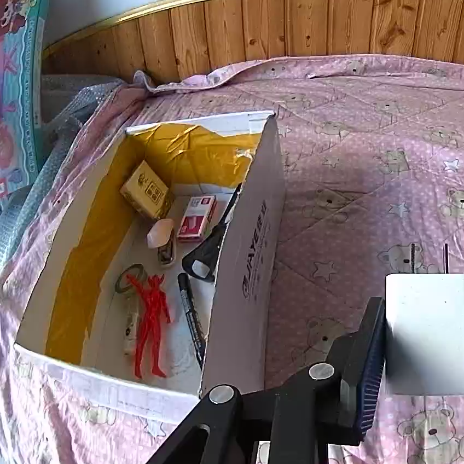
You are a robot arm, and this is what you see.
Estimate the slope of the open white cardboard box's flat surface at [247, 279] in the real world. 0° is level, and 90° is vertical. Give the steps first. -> Normal (right, down, forward): [0.93, -0.02, -0.37]
Up: [-0.28, -0.66, -0.70]
Result: 90°
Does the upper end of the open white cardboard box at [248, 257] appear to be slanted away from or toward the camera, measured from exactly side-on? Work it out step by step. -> Ends: upper [282, 118]; lower [235, 399]
Axis, lower to upper (right, down, forward): [0.21, -0.79, 0.57]
Result: Away from the camera
